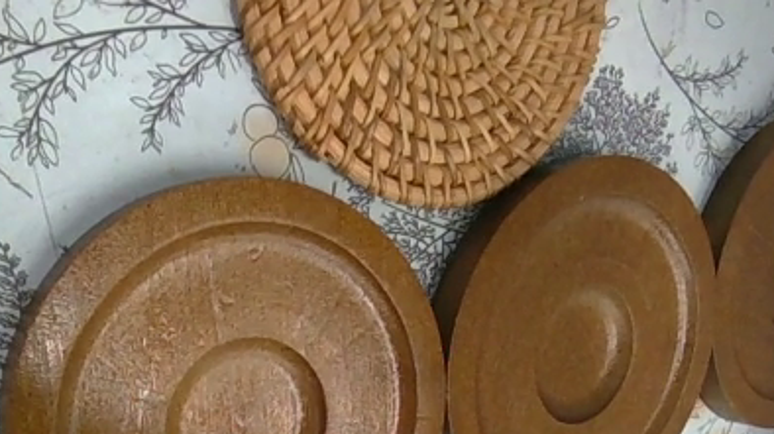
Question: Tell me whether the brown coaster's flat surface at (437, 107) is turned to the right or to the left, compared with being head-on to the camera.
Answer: Right.

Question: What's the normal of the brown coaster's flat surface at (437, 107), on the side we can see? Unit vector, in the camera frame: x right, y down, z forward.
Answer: (0.57, -0.06, -0.82)

